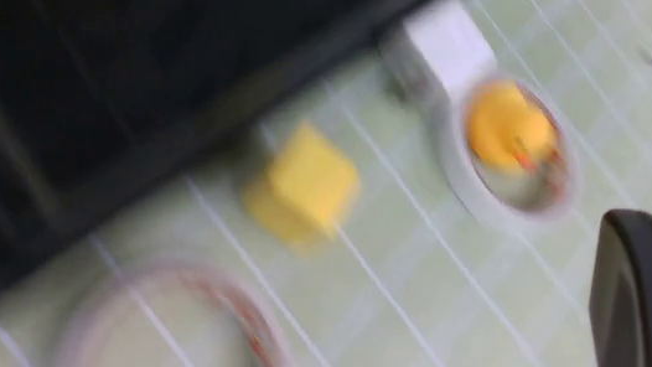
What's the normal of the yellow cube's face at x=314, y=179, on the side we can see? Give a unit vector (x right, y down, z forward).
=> x=0.42, y=-0.27, z=-0.86
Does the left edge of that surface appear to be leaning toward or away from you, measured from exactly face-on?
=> toward
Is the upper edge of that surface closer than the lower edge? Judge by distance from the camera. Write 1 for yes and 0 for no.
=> 0
